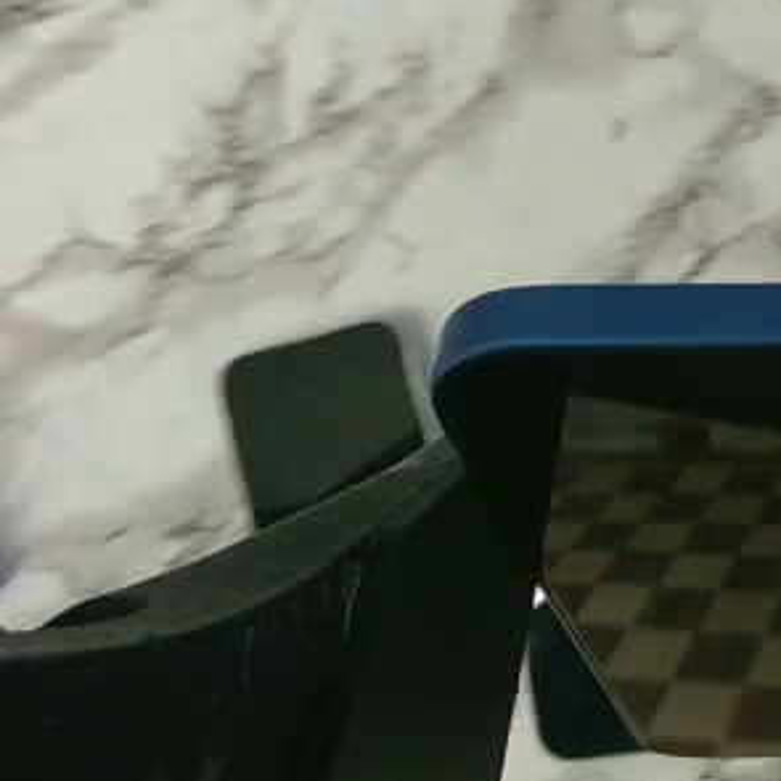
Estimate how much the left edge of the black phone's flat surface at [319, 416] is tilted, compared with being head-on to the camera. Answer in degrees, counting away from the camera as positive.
32
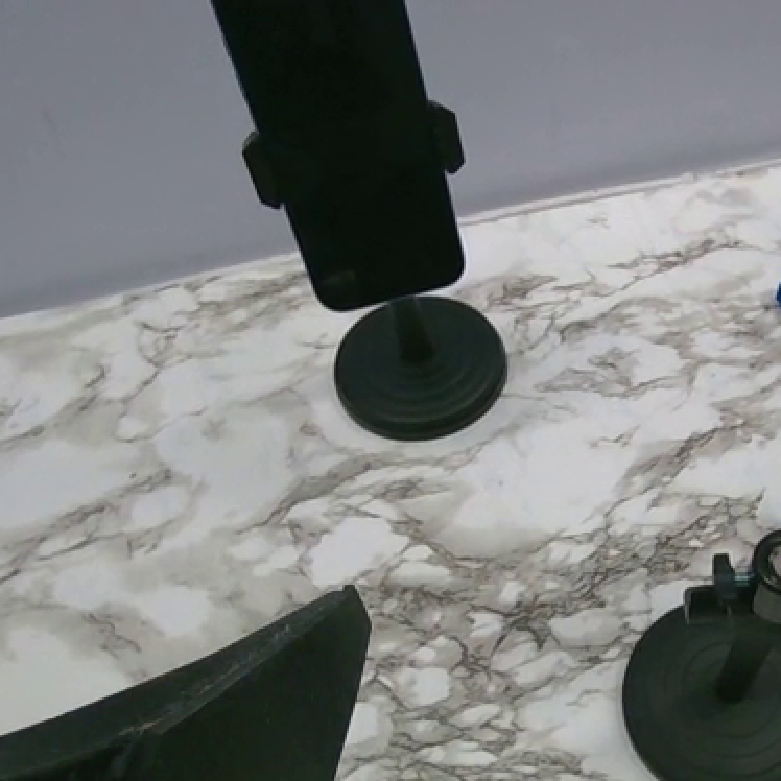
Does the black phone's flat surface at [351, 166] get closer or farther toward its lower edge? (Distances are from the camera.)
farther
